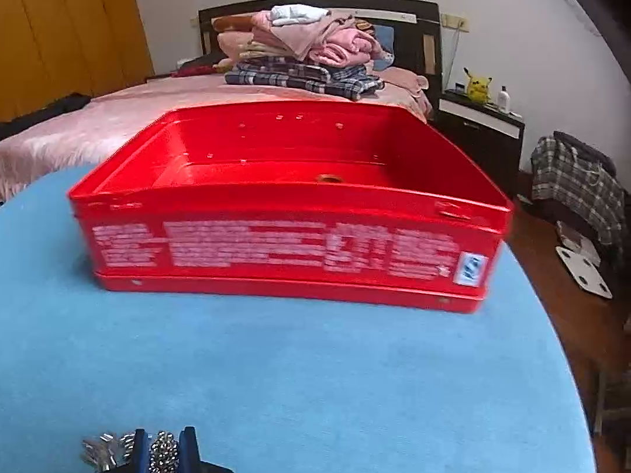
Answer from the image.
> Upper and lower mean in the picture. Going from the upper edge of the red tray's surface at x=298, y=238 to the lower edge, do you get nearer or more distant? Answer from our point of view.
more distant
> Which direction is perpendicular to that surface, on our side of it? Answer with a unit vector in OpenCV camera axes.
(0.03, 0.50, -0.86)
